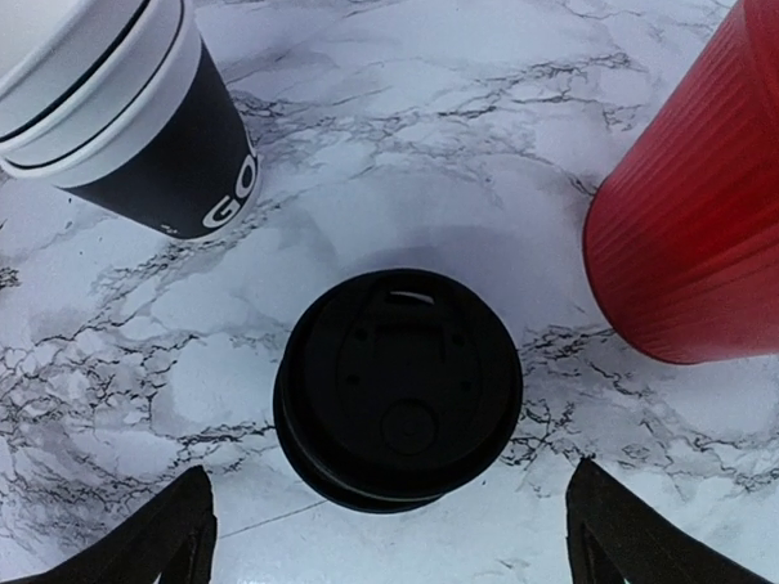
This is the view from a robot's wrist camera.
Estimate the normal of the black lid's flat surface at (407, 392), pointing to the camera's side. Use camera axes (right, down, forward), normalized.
x=0.10, y=-0.38, z=-0.92
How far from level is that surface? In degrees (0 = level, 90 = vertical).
16 deg
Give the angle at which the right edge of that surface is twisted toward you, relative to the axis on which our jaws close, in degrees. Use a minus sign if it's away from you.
-6
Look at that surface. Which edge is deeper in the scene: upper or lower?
Upper
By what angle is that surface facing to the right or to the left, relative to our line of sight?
Right by 8 deg
